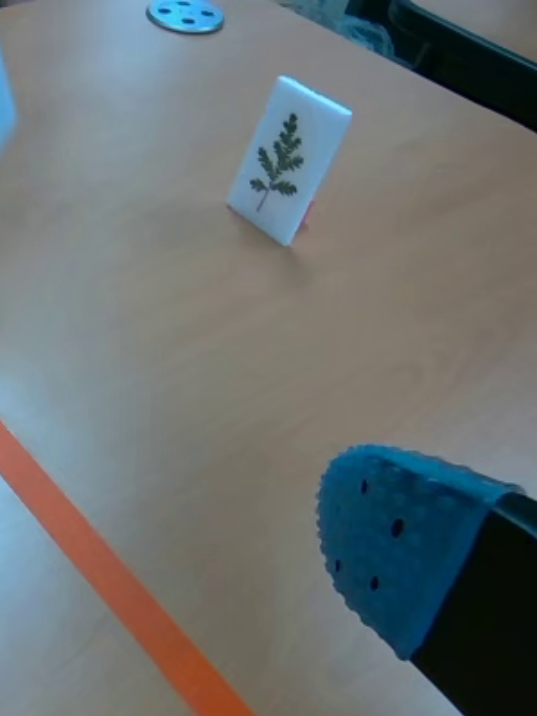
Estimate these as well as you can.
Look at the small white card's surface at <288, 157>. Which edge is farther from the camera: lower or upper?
lower

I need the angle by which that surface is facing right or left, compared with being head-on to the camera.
left by 32°

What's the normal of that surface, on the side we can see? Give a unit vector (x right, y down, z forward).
(-0.55, 0.38, -0.75)

